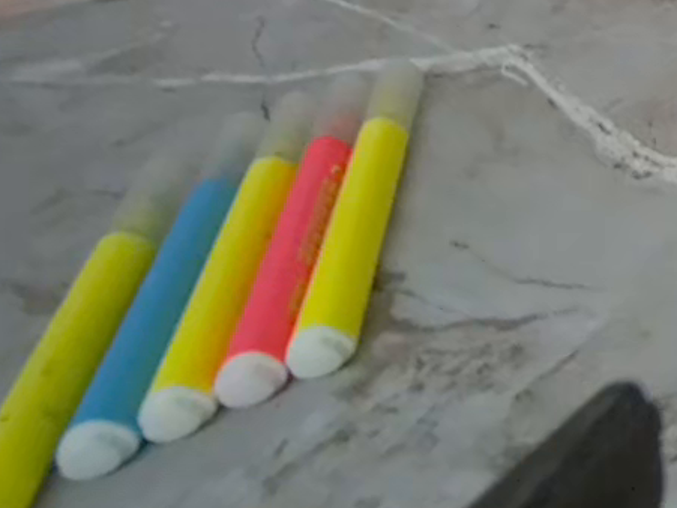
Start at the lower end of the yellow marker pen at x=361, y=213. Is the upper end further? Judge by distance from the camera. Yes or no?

yes

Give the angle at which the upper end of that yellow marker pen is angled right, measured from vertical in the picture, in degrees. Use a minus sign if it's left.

16

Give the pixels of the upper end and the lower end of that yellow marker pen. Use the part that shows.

x=404, y=64 and x=315, y=378

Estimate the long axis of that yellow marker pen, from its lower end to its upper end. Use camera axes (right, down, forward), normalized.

(0.11, -0.65, 0.76)

